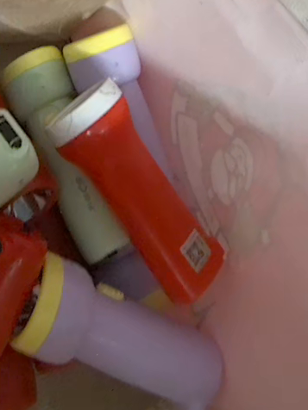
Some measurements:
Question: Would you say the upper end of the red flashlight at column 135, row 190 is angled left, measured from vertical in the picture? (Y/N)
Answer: Y

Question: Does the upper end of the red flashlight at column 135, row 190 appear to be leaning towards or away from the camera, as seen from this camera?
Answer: towards the camera

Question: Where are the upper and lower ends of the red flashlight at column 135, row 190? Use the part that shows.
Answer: column 75, row 99 and column 204, row 293

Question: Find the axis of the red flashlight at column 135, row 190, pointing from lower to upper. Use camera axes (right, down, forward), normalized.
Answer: (-0.55, -0.76, -0.35)

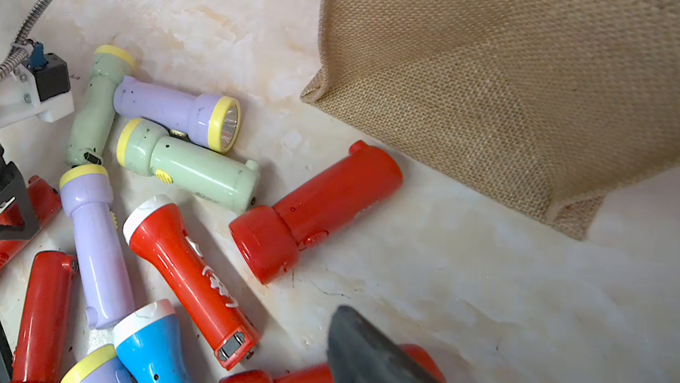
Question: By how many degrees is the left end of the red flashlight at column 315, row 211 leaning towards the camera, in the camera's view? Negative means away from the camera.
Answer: 21

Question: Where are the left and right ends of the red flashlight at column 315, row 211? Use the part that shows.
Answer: column 244, row 259 and column 393, row 158

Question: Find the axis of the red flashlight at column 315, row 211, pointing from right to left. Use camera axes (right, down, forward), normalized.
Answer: (-0.74, 0.53, -0.41)

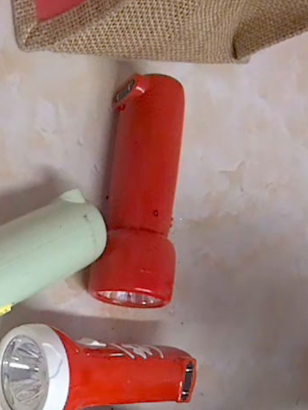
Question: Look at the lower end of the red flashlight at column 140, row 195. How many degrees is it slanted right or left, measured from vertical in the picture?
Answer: 5° left

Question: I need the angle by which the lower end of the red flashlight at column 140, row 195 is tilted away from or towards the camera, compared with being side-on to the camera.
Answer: 24° towards the camera

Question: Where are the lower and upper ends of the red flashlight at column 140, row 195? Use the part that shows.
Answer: column 130, row 307 and column 151, row 74

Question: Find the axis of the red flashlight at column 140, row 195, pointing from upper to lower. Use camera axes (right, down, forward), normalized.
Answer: (-0.05, 0.92, -0.38)

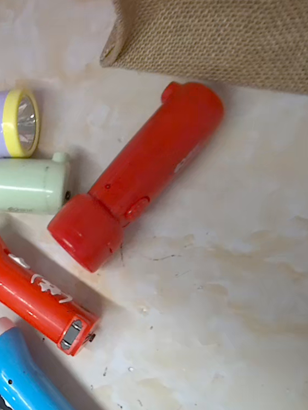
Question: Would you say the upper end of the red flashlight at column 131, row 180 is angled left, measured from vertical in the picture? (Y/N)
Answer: N

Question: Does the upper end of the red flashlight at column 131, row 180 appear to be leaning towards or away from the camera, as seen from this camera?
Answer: away from the camera

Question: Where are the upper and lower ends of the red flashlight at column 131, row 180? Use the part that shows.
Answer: column 208, row 87 and column 69, row 254

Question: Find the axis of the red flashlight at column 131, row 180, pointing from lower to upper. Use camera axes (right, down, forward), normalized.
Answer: (0.61, -0.72, 0.33)

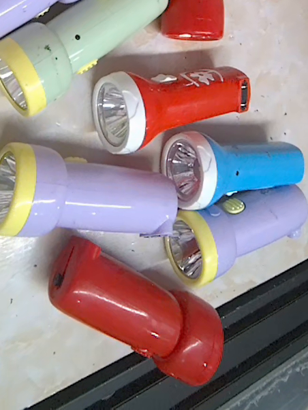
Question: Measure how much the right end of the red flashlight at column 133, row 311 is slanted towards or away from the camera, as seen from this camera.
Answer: 37° away from the camera

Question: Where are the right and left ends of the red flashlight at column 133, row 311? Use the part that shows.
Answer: column 221, row 360 and column 53, row 266

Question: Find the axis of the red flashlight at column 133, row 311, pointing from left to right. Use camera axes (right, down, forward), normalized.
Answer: (0.73, 0.41, 0.55)

